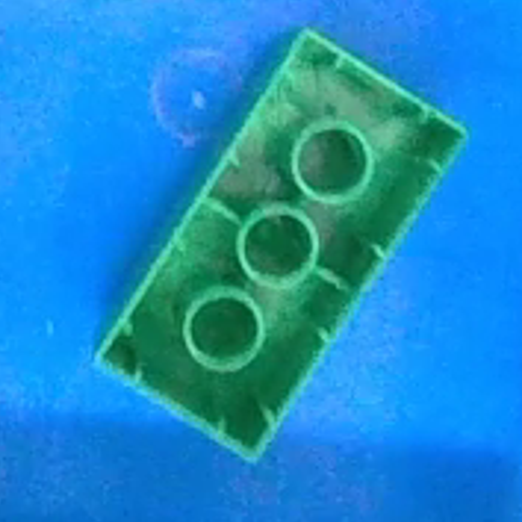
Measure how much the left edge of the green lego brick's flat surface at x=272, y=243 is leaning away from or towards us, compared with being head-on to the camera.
Towards by 7°.
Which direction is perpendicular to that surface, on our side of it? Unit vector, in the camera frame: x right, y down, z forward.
(0.10, 0.04, -0.99)
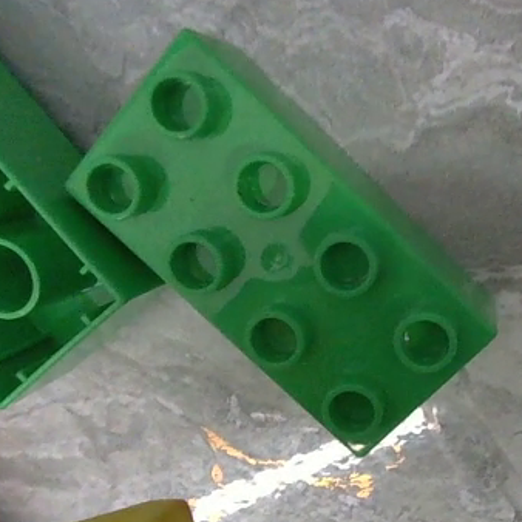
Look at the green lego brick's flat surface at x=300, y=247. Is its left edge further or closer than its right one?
Further.
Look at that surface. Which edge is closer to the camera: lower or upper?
Upper.
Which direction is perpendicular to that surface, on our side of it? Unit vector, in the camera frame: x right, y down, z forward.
(-0.36, 0.19, -0.91)
